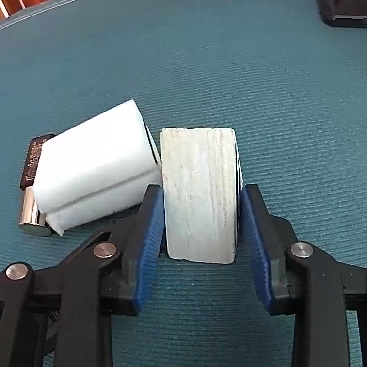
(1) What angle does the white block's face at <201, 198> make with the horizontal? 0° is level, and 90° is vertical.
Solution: 45°
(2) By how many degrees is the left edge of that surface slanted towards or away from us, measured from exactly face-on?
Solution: 6° away
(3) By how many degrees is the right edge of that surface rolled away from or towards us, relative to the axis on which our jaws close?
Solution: 6° towards
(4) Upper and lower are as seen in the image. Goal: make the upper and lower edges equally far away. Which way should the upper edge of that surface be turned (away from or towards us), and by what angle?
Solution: Turn it 18° away from us
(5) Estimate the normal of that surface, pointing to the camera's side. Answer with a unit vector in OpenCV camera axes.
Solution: [-0.15, 0.27, -0.95]
